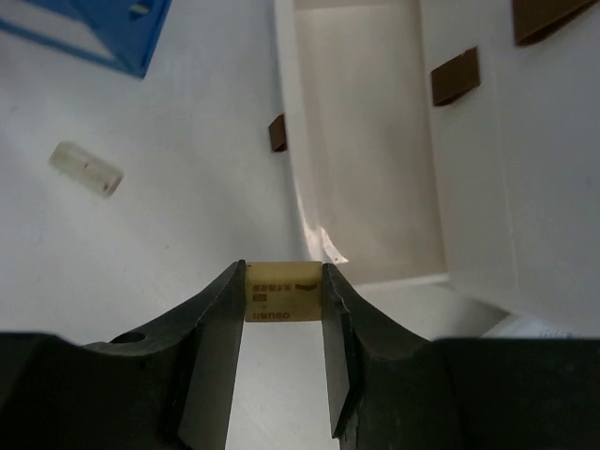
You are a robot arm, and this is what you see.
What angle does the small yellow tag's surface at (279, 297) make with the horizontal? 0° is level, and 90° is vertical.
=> 21 deg
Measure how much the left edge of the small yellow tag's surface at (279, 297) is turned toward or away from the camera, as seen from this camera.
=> 0 deg
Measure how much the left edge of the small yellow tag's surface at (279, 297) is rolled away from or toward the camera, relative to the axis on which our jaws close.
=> Toward the camera by 3 deg
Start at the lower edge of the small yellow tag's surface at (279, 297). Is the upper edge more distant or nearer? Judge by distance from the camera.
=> Nearer
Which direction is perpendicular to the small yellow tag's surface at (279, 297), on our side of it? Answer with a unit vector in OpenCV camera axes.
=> x=0.05, y=0.34, z=-0.94
